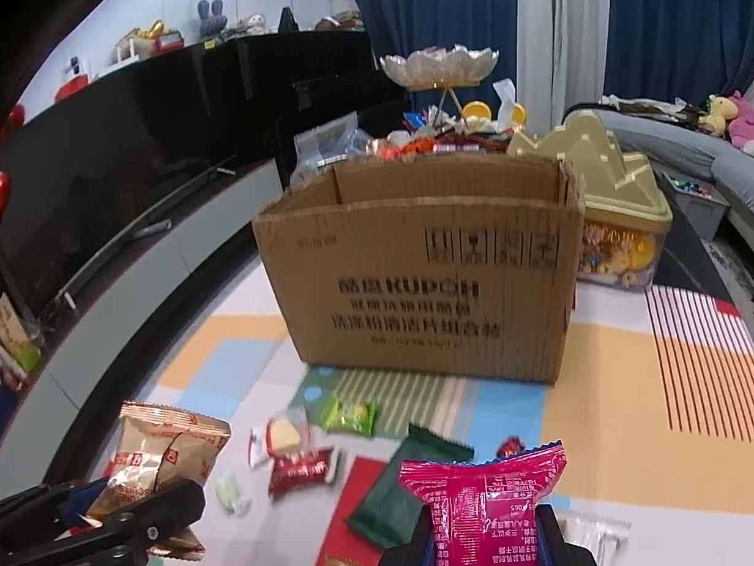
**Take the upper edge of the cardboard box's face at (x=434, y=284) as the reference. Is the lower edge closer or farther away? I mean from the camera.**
Farther away.

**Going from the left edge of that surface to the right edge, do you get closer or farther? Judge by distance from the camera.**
Closer.

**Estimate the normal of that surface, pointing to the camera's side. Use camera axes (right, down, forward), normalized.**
[-0.34, 0.54, -0.77]

